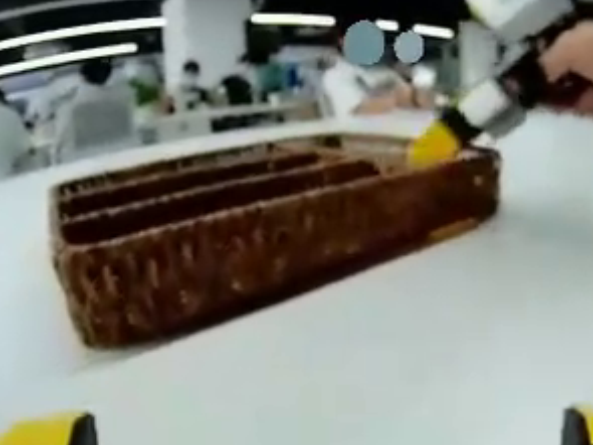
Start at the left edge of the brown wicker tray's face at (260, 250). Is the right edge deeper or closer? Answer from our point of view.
deeper
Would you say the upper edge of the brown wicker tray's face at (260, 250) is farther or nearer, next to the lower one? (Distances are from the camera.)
nearer
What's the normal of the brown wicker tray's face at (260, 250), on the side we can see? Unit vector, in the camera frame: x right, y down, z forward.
[0.53, 0.16, -0.83]
